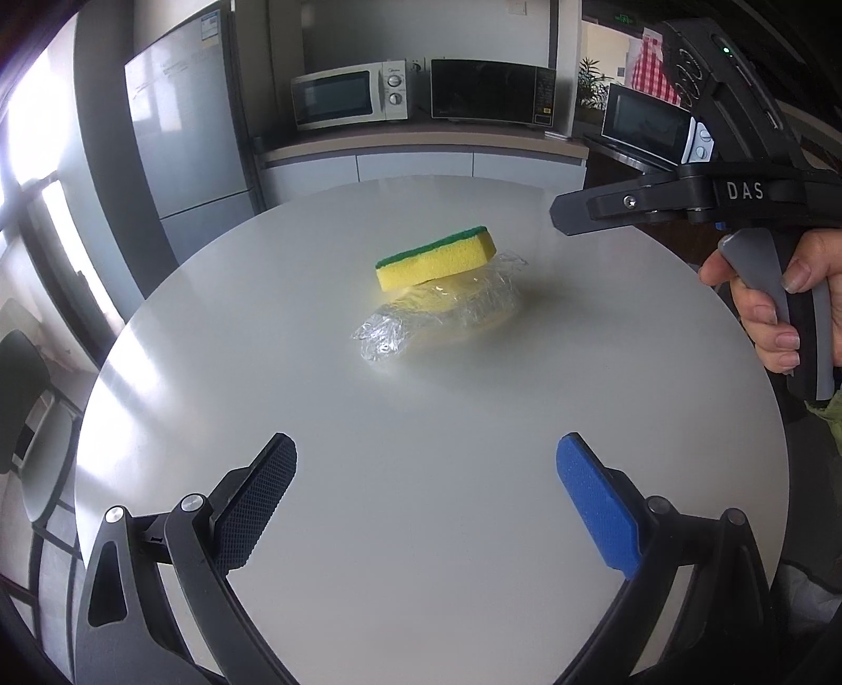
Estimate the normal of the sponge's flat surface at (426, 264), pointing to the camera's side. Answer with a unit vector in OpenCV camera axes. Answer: x=-0.33, y=0.37, z=-0.87
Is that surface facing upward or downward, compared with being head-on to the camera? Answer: Down.
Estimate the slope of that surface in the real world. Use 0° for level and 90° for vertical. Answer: 67 deg.
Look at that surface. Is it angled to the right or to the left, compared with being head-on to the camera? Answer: Left.
